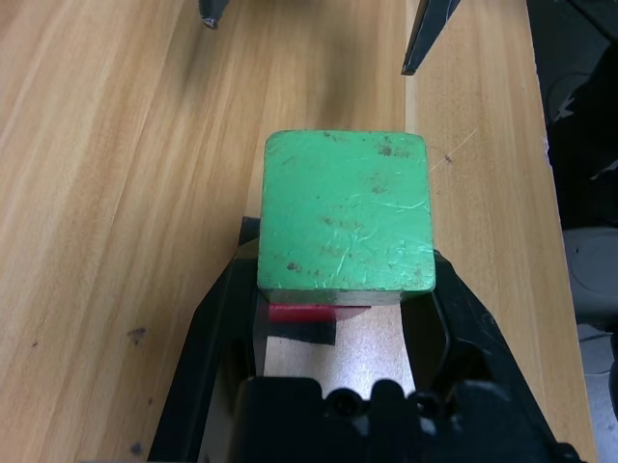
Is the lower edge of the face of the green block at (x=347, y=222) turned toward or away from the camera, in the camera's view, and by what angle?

19° toward the camera.

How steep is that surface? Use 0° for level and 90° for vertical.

9°.

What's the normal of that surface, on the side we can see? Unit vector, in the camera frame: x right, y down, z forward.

[0.03, -0.29, -0.96]

